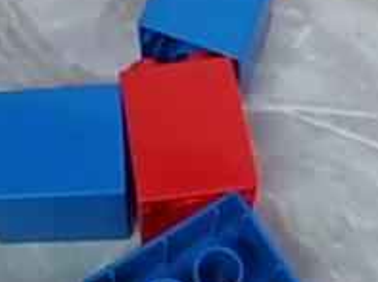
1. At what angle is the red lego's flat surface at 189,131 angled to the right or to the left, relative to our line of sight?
2° right.
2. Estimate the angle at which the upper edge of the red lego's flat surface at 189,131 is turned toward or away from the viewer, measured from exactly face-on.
28° away.
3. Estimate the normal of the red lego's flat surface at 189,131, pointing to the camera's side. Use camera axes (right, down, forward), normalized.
x=0.03, y=-0.45, z=-0.89
